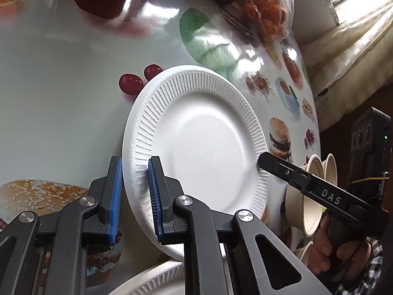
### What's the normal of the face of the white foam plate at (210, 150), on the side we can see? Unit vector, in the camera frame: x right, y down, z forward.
[0.63, -0.10, -0.77]

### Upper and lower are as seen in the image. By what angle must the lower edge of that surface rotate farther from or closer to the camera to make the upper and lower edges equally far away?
Turn it 7° farther from the camera

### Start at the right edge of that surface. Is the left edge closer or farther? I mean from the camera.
Closer

